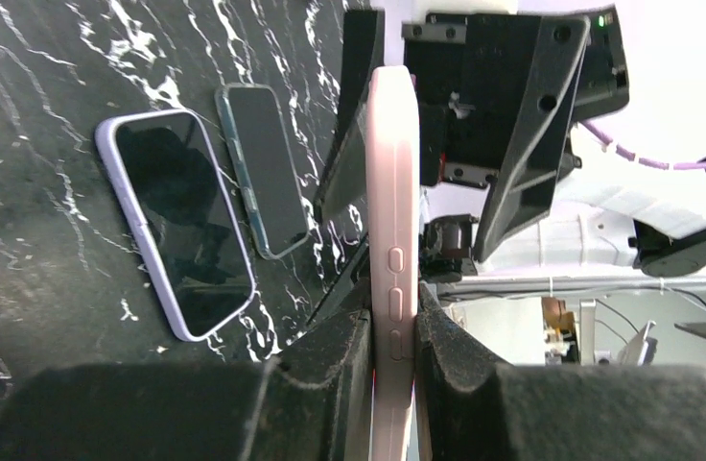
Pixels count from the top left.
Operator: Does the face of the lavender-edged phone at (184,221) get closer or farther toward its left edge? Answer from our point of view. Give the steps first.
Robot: Normal (right, down, forward): (0.89, -0.07, -0.45)
Result: closer
